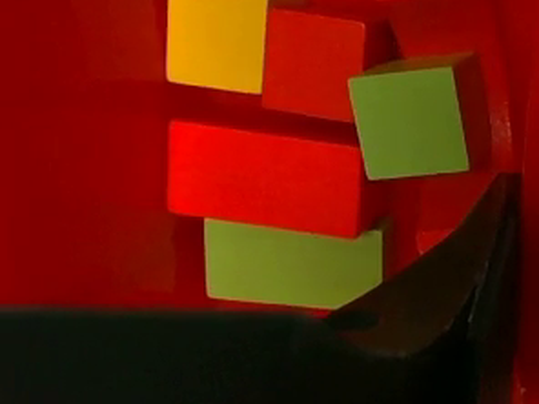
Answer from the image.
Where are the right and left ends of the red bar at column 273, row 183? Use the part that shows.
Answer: column 376, row 198 and column 160, row 166
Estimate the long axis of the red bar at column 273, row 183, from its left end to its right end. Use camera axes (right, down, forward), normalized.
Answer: (0.89, 0.16, -0.42)
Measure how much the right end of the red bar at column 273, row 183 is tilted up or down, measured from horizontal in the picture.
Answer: 8 deg down.
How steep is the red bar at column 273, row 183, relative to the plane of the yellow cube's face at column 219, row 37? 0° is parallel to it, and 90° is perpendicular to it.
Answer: 4 deg.
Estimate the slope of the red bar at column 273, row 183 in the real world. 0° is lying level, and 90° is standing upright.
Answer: 7 deg.
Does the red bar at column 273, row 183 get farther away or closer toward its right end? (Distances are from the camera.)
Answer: Closer.
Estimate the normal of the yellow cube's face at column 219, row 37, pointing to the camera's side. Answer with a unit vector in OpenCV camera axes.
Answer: (-0.39, 0.31, -0.87)
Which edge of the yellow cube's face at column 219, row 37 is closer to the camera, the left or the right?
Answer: The right edge.
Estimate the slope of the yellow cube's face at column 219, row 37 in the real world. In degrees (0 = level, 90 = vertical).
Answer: 4 deg.
